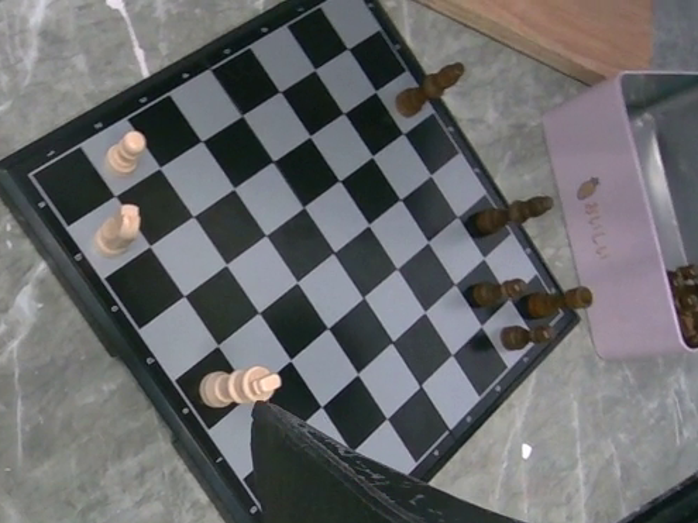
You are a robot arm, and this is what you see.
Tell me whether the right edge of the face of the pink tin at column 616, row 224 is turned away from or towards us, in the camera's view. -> Towards
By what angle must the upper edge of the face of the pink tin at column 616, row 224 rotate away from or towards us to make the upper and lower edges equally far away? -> Turn it 1 degree away from us
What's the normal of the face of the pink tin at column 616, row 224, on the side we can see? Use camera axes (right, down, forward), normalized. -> (-0.75, 0.05, -0.66)
